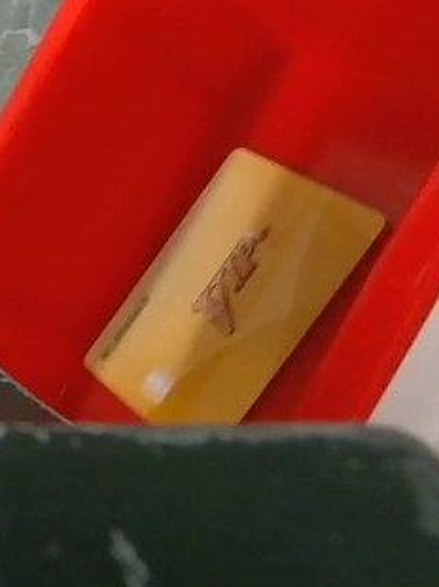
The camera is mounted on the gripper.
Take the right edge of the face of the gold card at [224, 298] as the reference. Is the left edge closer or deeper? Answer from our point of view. deeper
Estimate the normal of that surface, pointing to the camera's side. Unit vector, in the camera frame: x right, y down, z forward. [-0.40, -0.29, -0.87]
